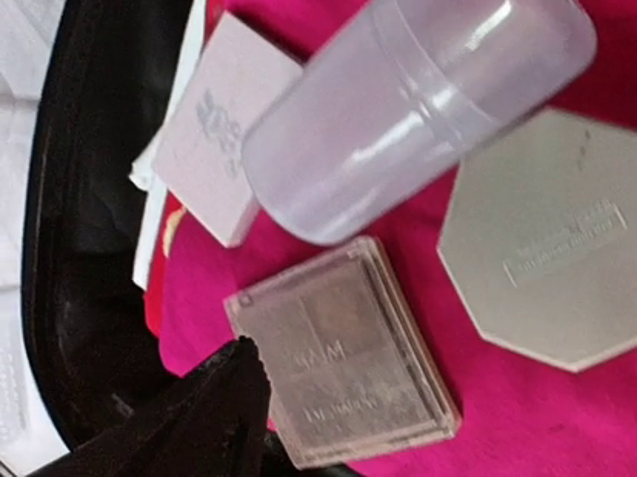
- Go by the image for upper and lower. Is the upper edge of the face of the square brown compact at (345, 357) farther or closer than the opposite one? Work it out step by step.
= Normal (right, down, forward): [-0.56, 0.09, -0.82]
Result: Closer
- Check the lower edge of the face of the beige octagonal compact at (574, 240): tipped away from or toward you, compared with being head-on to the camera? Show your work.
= Normal (right, down, forward): [-0.59, 0.13, -0.80]
Result: Away from me
